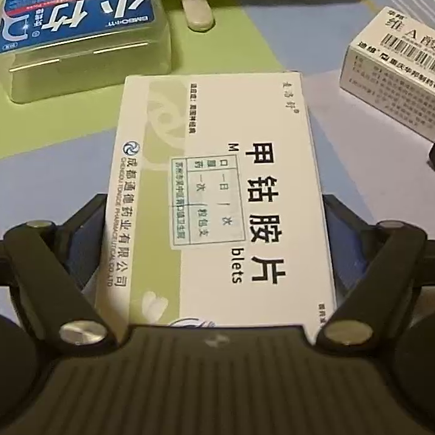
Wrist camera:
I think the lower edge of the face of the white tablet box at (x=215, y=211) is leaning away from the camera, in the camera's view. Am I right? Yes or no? No
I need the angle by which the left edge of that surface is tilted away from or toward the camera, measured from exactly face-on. Away from the camera by 2°
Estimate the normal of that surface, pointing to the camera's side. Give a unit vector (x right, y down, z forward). (-0.04, -0.43, -0.90)
